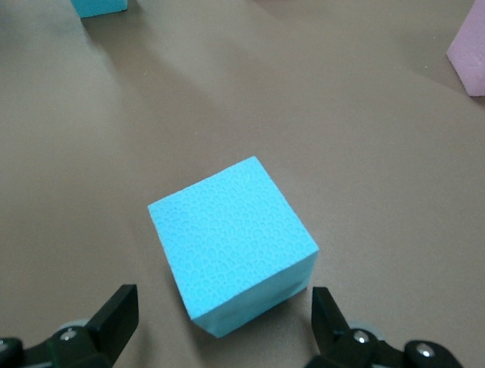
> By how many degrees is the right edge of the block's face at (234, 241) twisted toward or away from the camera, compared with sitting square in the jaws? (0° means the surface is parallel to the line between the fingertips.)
3° toward the camera
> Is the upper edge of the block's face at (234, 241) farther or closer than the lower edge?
Farther
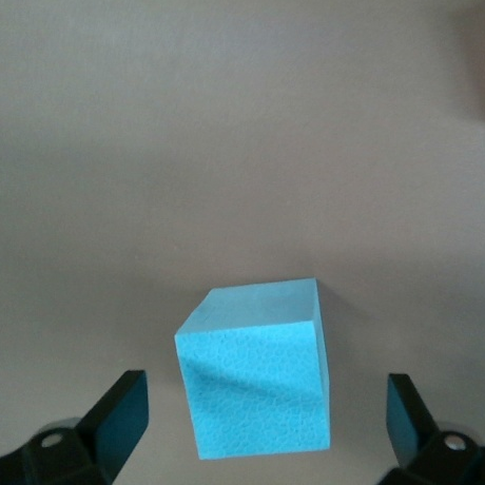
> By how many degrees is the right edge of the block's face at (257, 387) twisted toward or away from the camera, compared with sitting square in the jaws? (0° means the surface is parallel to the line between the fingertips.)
2° toward the camera
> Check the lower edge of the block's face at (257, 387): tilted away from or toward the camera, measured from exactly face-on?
Away from the camera
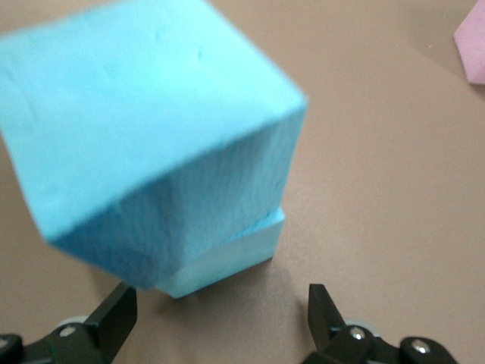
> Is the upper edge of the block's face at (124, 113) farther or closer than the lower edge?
Farther
